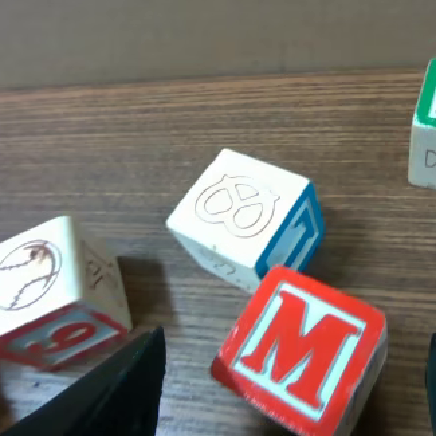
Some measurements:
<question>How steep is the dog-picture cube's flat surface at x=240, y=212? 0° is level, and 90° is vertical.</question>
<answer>1 degree</answer>
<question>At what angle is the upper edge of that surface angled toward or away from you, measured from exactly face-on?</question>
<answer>away from me by 32 degrees</answer>
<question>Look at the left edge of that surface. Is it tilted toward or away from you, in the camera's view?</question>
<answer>away from me</answer>
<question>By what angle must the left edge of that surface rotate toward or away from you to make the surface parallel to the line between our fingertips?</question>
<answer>turn it toward me by 11 degrees</answer>
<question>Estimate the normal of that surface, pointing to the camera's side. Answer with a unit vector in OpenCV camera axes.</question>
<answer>[-0.34, -0.50, -0.80]</answer>
